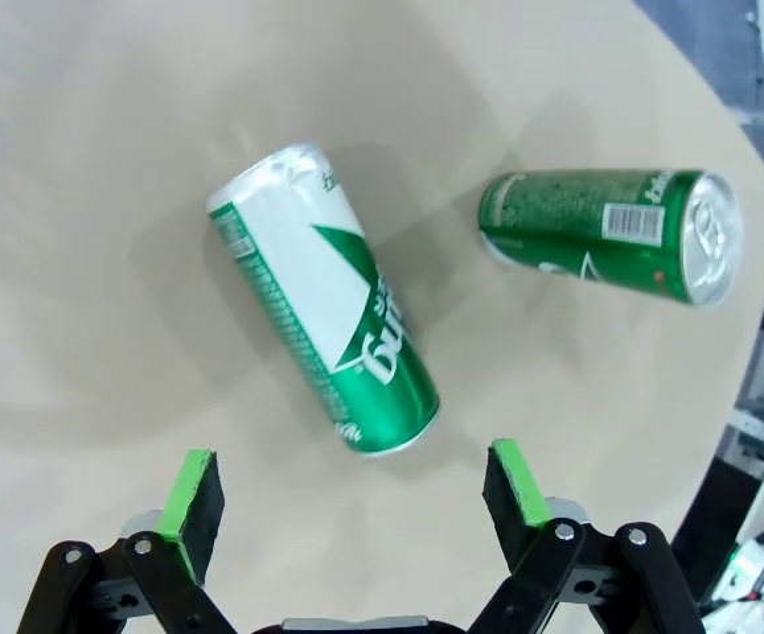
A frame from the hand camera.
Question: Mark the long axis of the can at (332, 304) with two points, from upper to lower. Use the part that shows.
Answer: (263, 159) and (401, 448)

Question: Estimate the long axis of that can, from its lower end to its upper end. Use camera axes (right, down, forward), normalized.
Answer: [-0.38, -0.86, -0.33]

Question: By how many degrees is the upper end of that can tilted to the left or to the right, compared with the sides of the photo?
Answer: 26° left

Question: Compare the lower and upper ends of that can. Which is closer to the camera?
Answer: Upper

